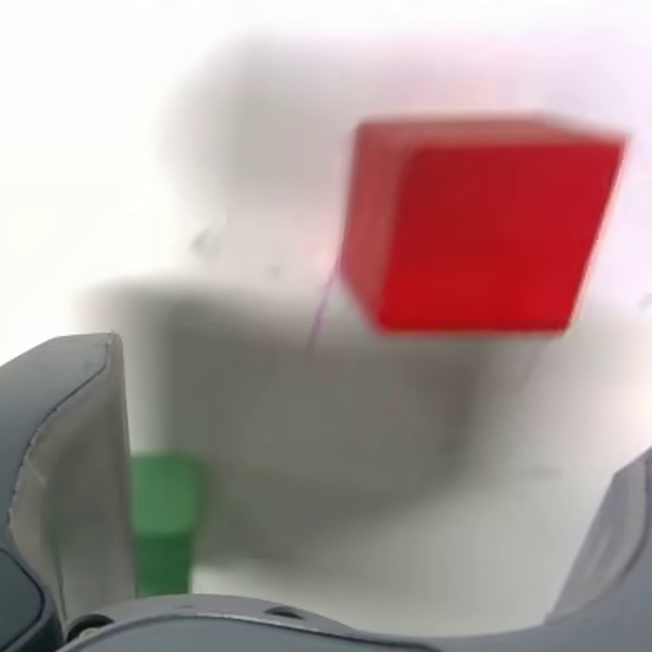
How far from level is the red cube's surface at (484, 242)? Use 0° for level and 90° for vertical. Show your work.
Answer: Normal (right, down, forward): [0.17, 0.38, -0.91]
Up: [0.17, 0.38, -0.91]
Result: 0 deg
